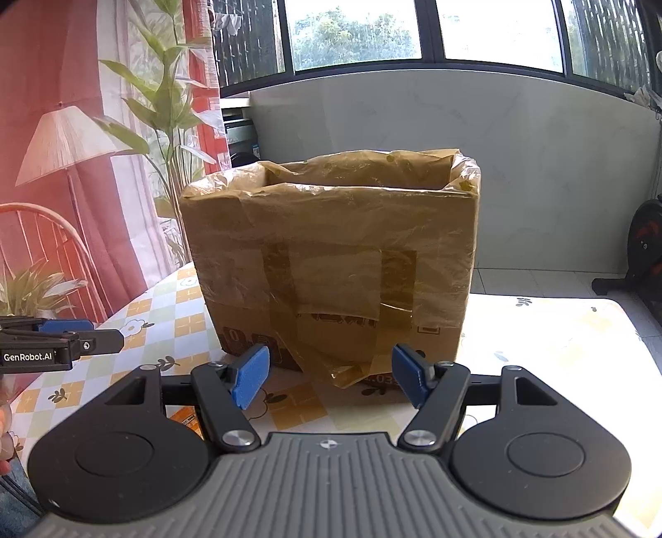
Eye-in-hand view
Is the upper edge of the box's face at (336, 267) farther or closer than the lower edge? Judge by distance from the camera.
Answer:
Closer
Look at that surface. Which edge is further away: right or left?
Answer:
Left
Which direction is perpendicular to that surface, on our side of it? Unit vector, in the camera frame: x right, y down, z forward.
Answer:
(-0.33, 0.45, -0.83)
